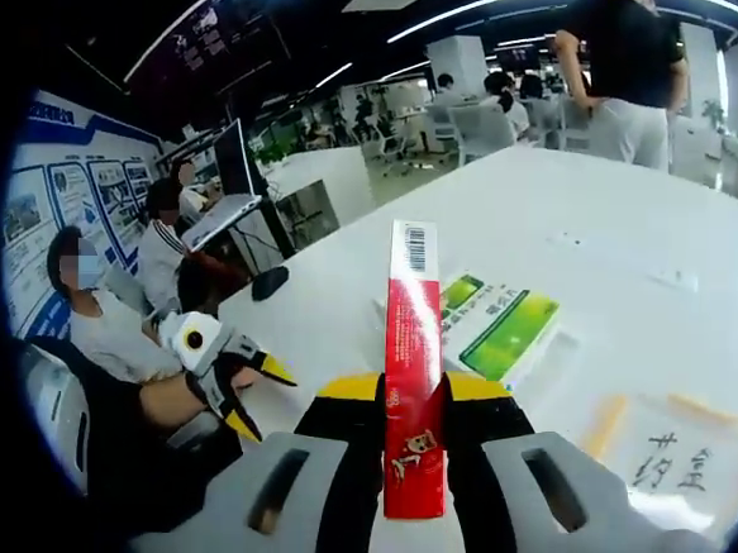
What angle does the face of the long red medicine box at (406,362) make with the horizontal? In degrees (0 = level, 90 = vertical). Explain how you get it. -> Normal (right, down, forward): x=-0.02, y=-0.47, z=-0.88
Up: x=-0.31, y=-0.77, z=-0.56
Result: 31°
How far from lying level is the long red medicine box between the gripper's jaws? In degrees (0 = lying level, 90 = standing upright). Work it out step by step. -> Ends: lower (415,519); upper (413,220)
Axis, upper to lower (right, down, forward): x=-0.08, y=0.88, z=-0.47
Up: x=-0.31, y=-0.77, z=-0.56
Result: 23°
